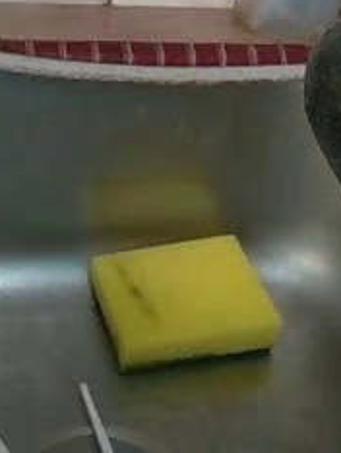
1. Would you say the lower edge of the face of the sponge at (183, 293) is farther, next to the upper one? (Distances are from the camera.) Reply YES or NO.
NO
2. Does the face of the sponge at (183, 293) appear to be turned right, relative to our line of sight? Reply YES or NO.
YES
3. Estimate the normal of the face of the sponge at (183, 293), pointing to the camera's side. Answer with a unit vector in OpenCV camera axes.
(0.17, -0.64, -0.75)
